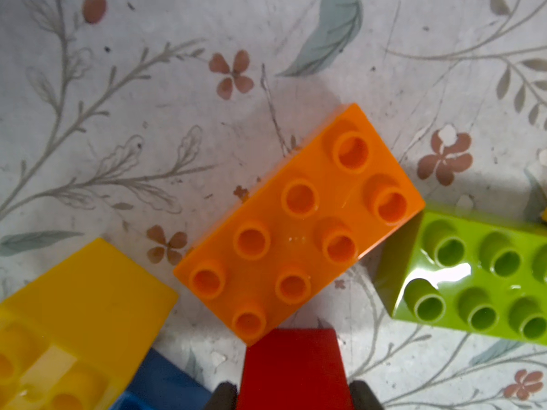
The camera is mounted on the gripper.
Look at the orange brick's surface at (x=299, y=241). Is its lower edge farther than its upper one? yep
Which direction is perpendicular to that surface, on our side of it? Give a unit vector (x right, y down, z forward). (-0.05, 0.22, -0.97)
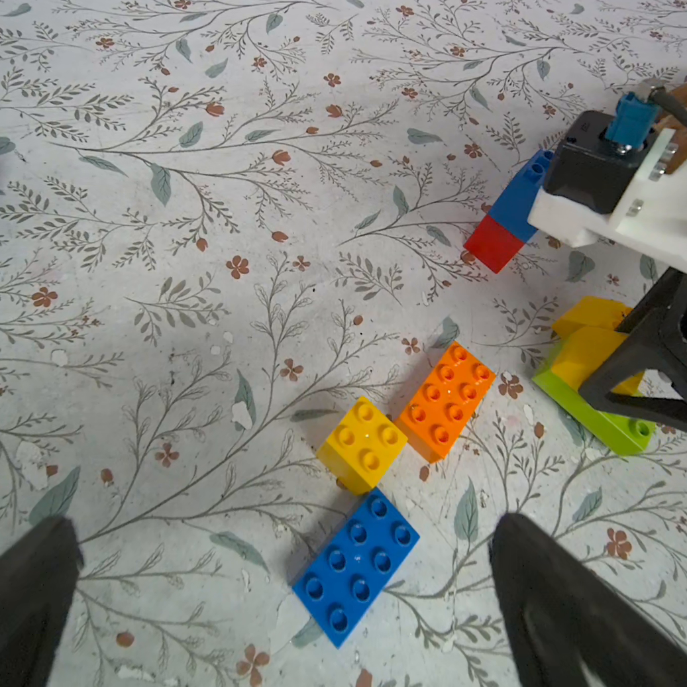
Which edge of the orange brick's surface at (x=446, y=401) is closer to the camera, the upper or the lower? lower
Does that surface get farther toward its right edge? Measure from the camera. yep
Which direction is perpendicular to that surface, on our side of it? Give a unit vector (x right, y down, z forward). (0.11, -0.34, -0.93)
